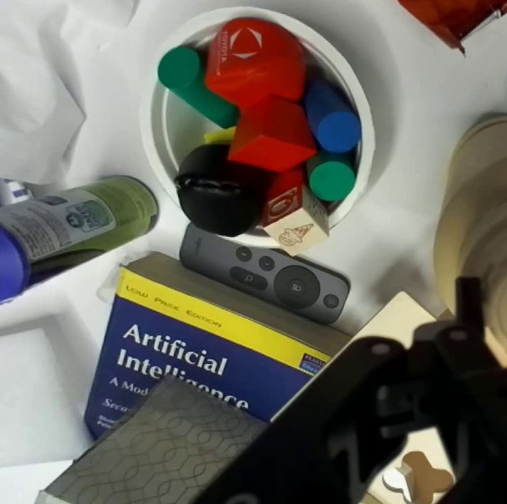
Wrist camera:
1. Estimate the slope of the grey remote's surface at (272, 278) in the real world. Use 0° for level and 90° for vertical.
2°
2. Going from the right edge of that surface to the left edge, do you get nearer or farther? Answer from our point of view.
farther
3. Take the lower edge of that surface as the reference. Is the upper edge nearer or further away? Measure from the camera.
nearer
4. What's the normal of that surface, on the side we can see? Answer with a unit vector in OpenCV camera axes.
x=-0.35, y=0.30, z=-0.89
